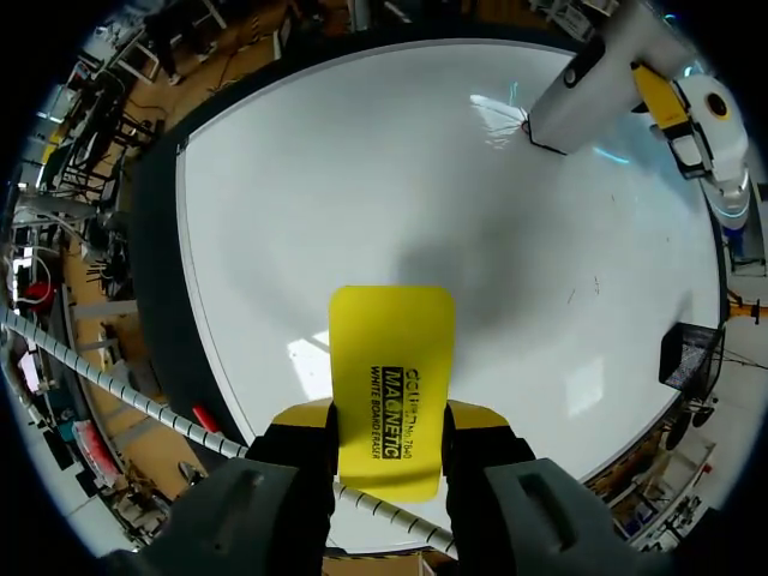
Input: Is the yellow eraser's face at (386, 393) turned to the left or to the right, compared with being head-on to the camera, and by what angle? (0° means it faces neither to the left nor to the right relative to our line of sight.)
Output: 1 degree to the right
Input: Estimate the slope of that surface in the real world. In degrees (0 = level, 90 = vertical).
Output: 5 degrees
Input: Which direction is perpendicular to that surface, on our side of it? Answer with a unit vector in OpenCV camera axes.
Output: x=0.00, y=-0.04, z=-1.00
